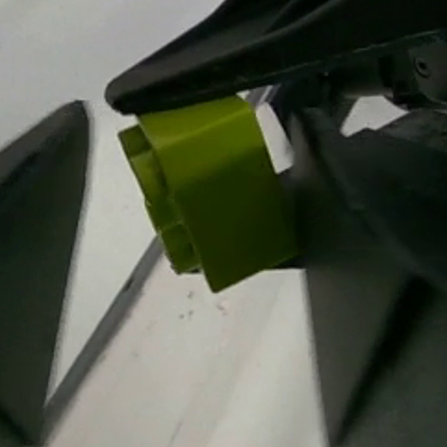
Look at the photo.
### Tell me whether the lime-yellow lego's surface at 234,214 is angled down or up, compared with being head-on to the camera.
down

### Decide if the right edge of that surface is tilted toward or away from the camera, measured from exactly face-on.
away

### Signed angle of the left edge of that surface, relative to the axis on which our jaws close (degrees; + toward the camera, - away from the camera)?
20

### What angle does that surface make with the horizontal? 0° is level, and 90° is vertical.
38 degrees

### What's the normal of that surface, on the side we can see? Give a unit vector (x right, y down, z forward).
x=0.34, y=0.45, z=-0.83

